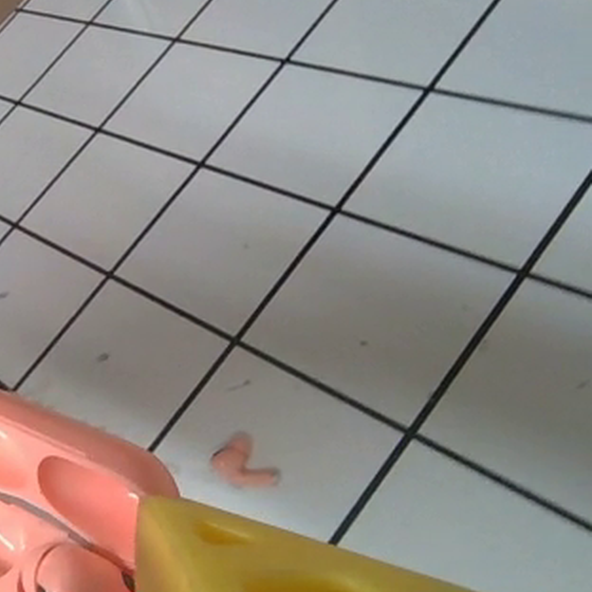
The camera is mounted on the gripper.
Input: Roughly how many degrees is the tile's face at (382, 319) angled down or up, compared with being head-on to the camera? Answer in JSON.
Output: {"direction": "up", "degrees": 31}
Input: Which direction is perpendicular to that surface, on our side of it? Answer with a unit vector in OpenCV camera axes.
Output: (-0.18, -0.53, -0.83)
